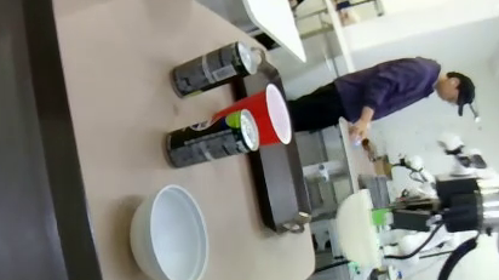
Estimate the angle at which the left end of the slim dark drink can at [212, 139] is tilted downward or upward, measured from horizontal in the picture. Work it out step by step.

Ends: left [166, 151]; right [257, 128]
Result: downward by 14°

